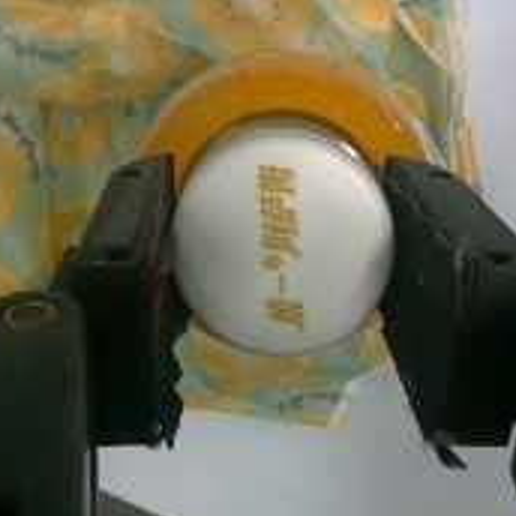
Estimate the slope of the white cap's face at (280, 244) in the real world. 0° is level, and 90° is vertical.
7 degrees
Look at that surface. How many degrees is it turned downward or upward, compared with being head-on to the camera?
downward by 17 degrees
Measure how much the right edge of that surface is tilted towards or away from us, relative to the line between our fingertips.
towards us by 5 degrees
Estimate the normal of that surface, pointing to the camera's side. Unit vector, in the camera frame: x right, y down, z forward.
[-0.02, 0.30, -0.95]
